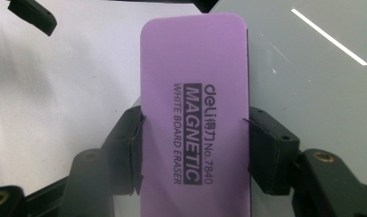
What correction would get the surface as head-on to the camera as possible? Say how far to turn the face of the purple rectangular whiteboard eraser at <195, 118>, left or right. Turn it 3° right.
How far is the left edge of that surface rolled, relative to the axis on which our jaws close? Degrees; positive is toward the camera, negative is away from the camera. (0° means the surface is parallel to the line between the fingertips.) -9
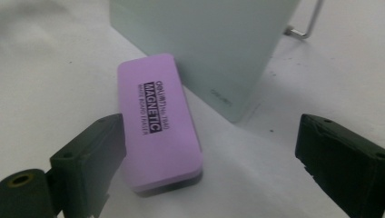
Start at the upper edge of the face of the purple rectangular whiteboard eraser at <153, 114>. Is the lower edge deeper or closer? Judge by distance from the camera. Closer.
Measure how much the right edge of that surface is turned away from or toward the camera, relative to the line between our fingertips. 4° toward the camera.
